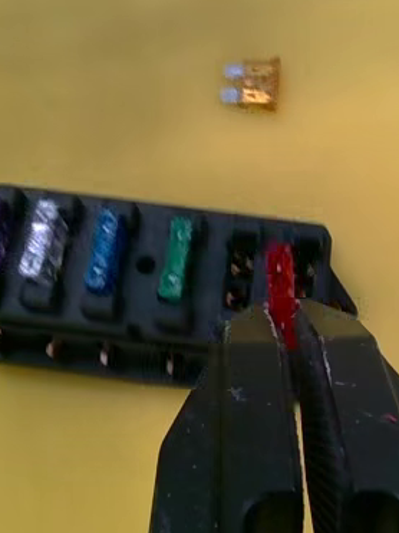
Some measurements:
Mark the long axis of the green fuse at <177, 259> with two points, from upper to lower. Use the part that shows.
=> <185, 217> and <169, 302>
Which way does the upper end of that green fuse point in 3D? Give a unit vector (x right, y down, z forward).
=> [0.16, -0.94, 0.31]
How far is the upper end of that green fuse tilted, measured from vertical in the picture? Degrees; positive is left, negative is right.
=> -11
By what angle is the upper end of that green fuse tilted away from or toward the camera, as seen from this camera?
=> 19° away from the camera.
